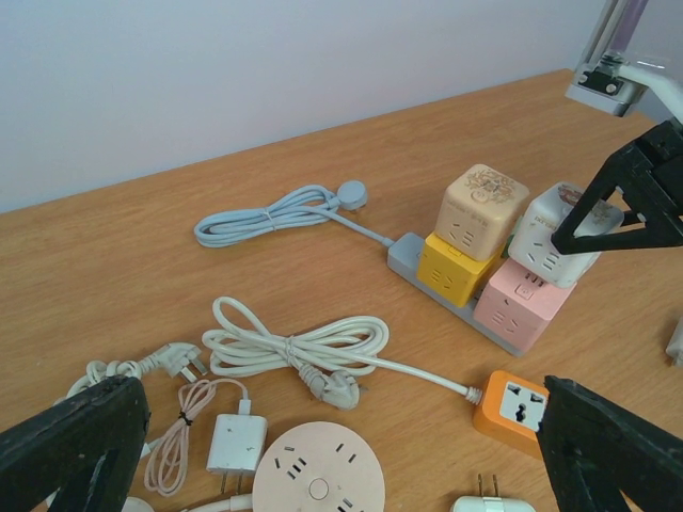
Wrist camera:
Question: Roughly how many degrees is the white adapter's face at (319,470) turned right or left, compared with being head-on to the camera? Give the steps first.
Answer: Normal (right, down, forward): x=0.01, y=-0.63, z=-0.77
Result: left by 2 degrees

